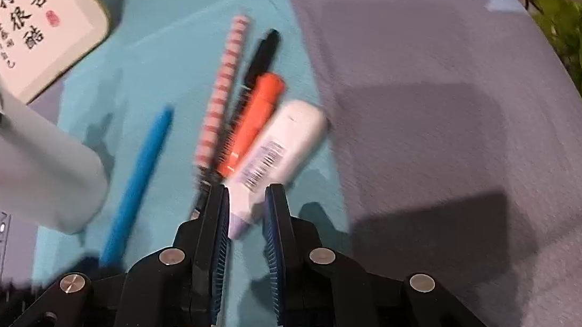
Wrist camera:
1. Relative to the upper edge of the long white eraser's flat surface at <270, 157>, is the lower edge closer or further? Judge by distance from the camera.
Closer.
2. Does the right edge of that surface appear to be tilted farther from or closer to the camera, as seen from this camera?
Closer to the camera.
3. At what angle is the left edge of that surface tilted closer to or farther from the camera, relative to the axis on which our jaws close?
Farther from the camera by 26 deg.
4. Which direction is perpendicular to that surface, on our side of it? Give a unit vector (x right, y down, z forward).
[-0.33, -0.27, -0.90]
